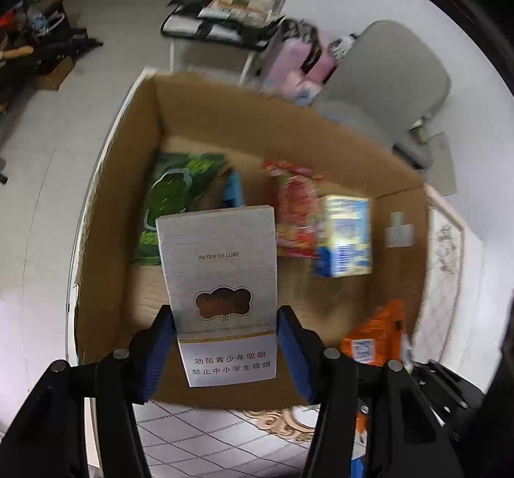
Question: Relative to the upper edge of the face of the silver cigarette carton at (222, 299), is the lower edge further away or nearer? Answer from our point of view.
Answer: Further away.

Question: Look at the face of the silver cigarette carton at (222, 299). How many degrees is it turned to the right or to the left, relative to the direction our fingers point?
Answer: 3° right.

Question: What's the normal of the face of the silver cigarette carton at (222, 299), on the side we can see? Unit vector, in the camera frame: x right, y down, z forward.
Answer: [0.19, 0.17, -0.97]

